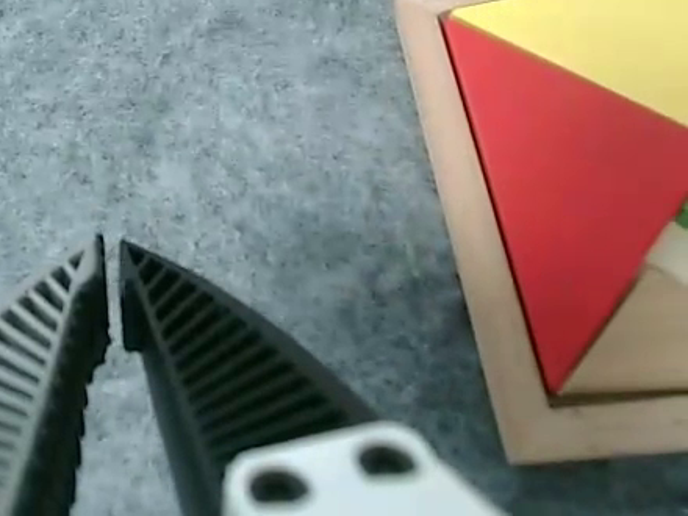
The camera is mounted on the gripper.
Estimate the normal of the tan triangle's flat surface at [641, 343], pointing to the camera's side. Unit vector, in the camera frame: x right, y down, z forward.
[-0.14, -0.22, -0.97]
